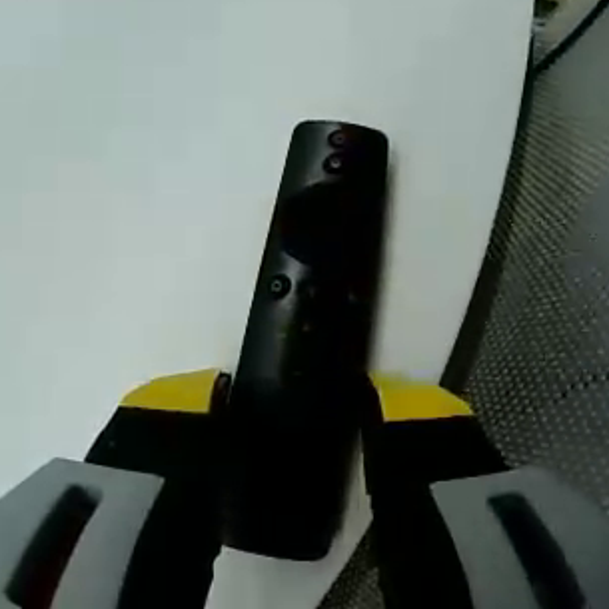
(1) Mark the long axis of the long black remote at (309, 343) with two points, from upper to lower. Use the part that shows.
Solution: (341, 122) and (269, 556)
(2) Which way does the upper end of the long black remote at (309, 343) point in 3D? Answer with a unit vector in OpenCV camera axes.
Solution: (0.16, -0.98, 0.15)
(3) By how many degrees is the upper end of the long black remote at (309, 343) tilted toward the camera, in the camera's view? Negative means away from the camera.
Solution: -4
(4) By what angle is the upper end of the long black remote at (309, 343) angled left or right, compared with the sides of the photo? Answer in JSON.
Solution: {"direction": "right", "degrees": 9}
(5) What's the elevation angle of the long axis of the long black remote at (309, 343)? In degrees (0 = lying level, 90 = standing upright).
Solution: 5 degrees.
